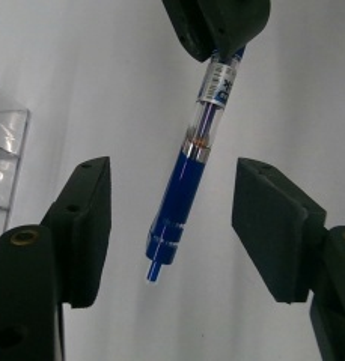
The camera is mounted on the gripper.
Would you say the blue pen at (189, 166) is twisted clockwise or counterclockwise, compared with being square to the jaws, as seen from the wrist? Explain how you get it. Ends: upper (231, 45); lower (149, 281)
Axis, lower to upper (right, down, forward): [0.33, -0.94, -0.07]
Fingers: [-0.06, -0.30, 0.95]
Result: Clockwise.
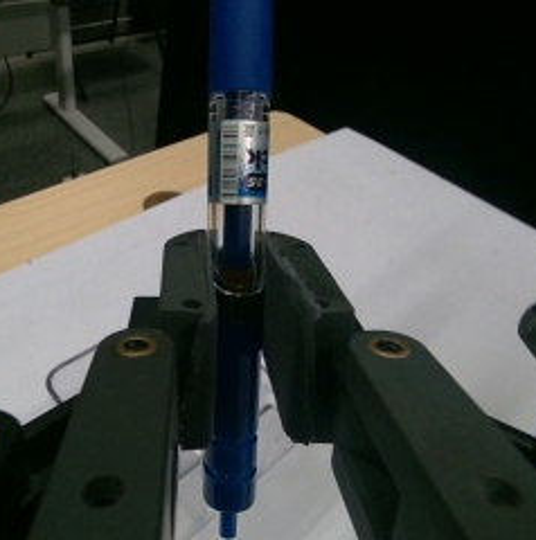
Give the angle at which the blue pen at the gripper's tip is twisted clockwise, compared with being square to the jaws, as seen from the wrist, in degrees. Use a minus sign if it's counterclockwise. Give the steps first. Ends: upper (241, 0); lower (233, 537)
Axis, lower to upper (right, down, forward): [0.03, -0.97, -0.25]
Fingers: [-0.13, -0.30, 0.94]
Result: 0
